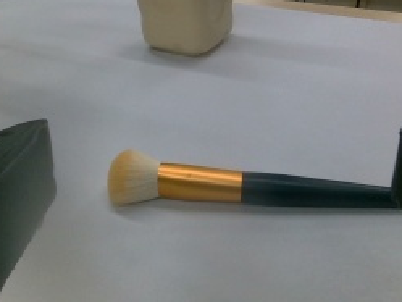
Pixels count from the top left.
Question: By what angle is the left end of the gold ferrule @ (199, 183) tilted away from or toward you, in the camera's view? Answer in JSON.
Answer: {"direction": "away", "degrees": 4}

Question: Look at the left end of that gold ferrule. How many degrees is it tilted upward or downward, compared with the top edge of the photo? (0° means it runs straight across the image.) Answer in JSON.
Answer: {"direction": "up", "degrees": 4}

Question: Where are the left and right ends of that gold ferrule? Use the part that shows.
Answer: (157, 180) and (241, 187)

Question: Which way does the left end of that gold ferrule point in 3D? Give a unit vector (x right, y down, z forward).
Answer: x=-1.00, y=-0.06, z=0.07

